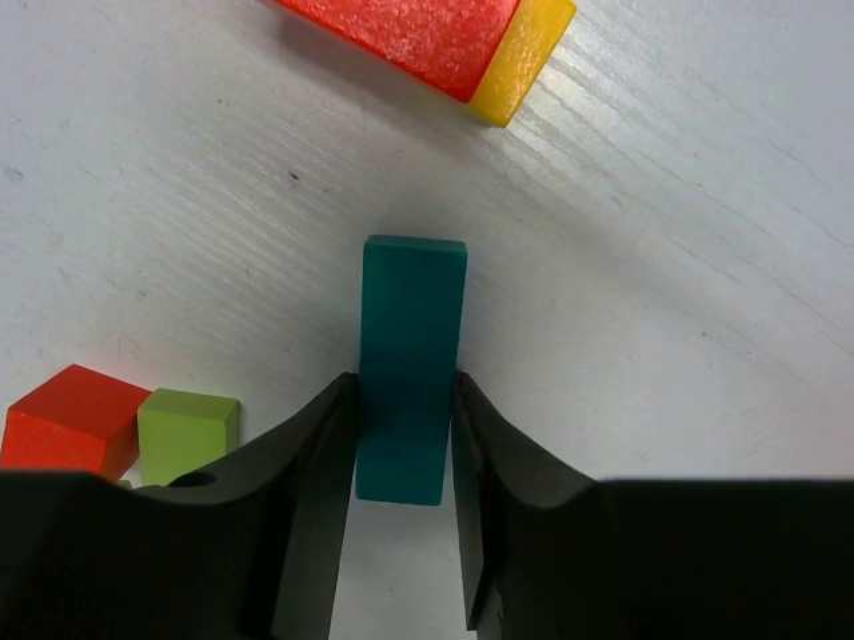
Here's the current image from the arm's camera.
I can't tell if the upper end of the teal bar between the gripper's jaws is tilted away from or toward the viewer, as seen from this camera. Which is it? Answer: toward
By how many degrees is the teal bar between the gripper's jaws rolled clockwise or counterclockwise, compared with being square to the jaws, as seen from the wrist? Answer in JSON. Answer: {"direction": "CW", "degrees": 7}
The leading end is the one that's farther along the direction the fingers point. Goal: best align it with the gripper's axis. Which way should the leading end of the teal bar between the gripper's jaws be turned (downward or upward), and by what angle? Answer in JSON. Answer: {"turn": "down", "degrees": 59}
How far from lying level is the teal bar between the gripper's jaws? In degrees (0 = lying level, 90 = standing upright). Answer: 1 deg
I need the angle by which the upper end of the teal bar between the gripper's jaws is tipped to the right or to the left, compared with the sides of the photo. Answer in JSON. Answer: {"direction": "right", "degrees": 7}
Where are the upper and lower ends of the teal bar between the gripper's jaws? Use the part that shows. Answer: column 425, row 238 and column 394, row 502
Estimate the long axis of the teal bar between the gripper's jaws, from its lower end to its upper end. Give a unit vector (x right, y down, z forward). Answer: [0.12, -0.94, -0.33]
